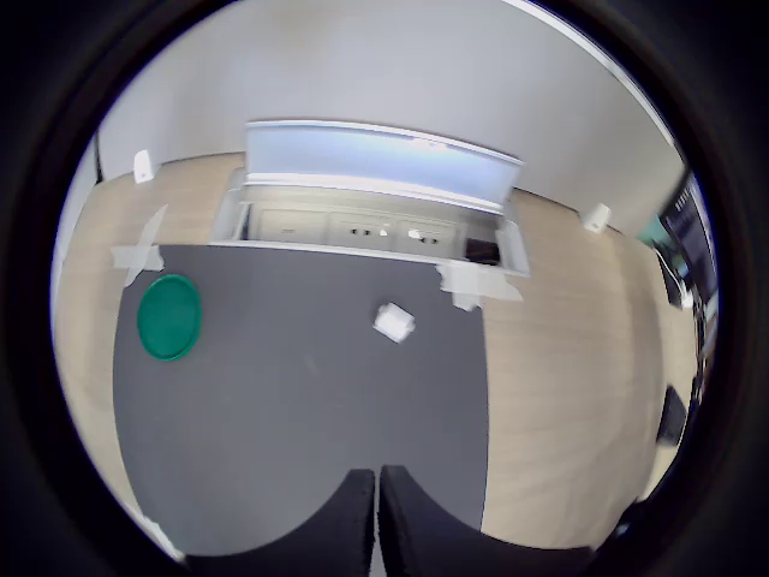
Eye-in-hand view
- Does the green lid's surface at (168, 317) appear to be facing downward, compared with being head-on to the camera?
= no
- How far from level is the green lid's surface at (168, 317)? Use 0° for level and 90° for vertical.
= 1°
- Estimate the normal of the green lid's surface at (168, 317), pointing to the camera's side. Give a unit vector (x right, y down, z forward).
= x=0.20, y=-0.41, z=-0.89
